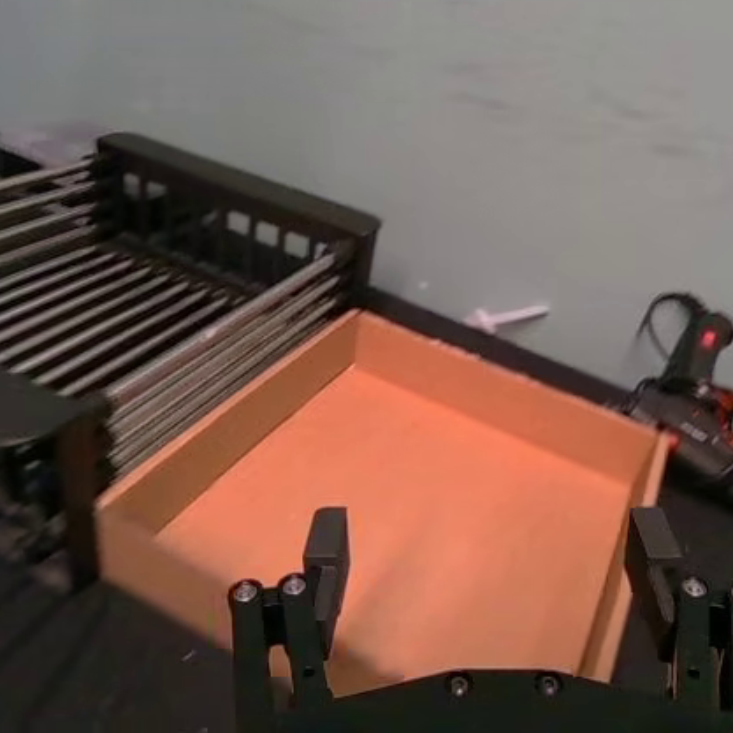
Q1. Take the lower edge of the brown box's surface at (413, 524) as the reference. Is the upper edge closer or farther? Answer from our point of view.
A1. farther

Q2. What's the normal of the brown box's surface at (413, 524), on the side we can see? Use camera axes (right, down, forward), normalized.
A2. x=0.13, y=-0.82, z=-0.56

